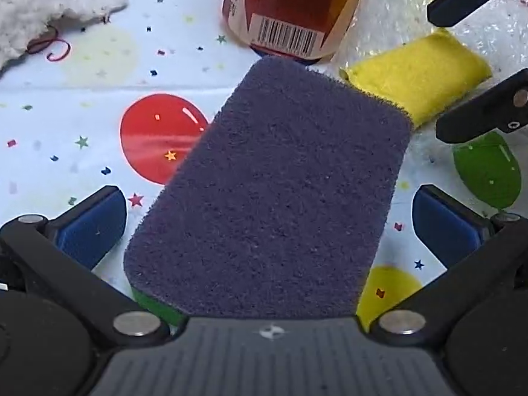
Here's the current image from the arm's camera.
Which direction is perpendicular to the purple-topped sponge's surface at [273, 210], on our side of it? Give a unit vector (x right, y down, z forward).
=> x=0.12, y=-0.45, z=-0.88
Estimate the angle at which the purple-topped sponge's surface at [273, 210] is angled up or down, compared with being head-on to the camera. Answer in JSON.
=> {"direction": "up", "degrees": 26}
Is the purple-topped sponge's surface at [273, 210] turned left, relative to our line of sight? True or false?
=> false
